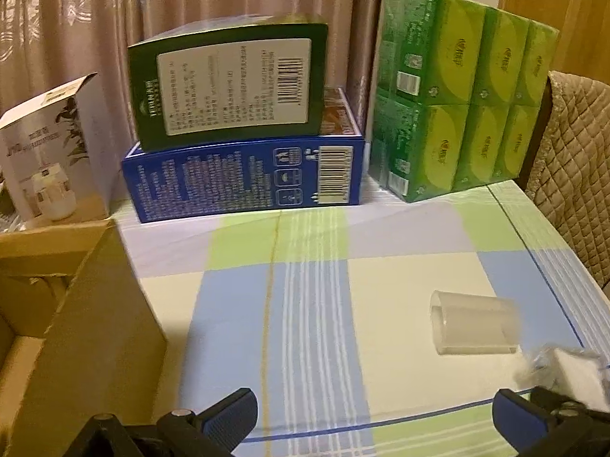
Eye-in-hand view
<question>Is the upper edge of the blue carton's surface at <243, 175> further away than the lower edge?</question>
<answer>nope</answer>
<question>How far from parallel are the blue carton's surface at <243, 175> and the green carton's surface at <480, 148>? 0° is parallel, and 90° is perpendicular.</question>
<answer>22 degrees</answer>
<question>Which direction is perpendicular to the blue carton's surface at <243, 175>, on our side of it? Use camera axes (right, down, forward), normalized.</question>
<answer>(0.06, 0.59, -0.80)</answer>
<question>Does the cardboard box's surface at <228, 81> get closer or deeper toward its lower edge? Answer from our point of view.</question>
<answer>deeper</answer>
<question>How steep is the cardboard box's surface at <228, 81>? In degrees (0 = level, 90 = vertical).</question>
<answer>90 degrees</answer>
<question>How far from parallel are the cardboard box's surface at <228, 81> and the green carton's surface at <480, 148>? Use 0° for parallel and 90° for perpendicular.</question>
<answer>22 degrees</answer>
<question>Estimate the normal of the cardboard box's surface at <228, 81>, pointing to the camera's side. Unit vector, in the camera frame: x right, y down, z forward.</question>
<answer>(0.05, 0.61, -0.79)</answer>
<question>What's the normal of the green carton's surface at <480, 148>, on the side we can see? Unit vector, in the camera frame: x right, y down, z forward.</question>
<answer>(0.42, 0.51, -0.76)</answer>
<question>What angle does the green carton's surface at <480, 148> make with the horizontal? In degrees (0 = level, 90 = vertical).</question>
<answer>87 degrees</answer>
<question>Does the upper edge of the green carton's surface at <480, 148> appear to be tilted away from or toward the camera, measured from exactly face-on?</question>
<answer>toward</answer>
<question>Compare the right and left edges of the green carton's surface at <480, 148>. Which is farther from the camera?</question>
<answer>right</answer>
